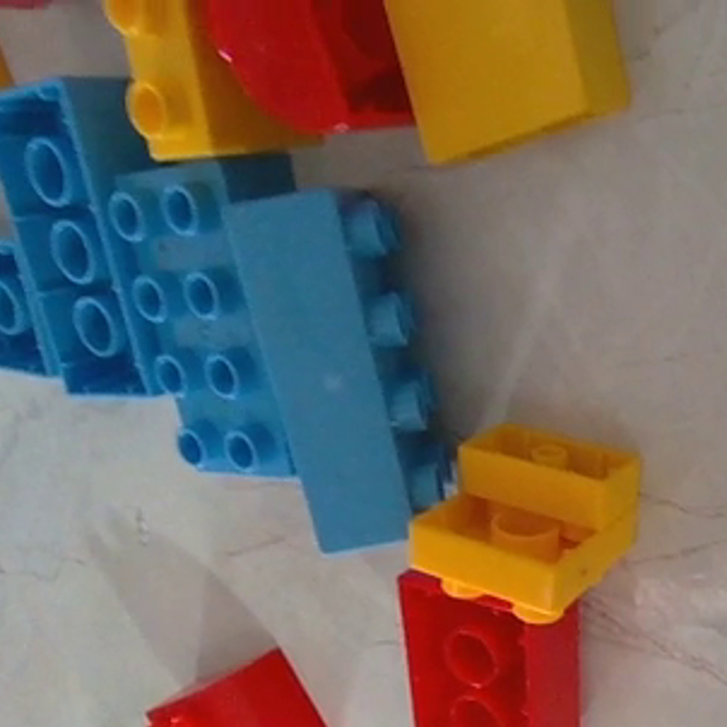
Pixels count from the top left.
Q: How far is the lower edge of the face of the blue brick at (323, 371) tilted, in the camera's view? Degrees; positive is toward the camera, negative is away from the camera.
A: -11
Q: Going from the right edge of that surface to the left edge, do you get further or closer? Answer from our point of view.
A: further
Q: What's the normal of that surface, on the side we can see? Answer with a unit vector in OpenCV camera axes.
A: (-0.19, 0.17, -0.97)
